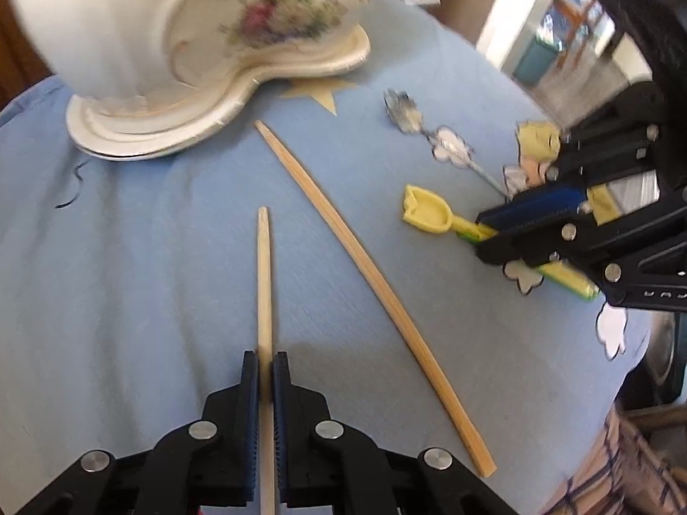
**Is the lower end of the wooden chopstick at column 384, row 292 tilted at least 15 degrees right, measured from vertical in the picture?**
Yep.

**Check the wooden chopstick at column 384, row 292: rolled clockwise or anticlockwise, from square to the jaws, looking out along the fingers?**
Anticlockwise.

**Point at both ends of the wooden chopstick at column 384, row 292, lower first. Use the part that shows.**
column 488, row 475 and column 256, row 121

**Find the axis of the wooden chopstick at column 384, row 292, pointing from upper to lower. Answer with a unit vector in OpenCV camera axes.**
x=0.55, y=0.80, z=-0.23

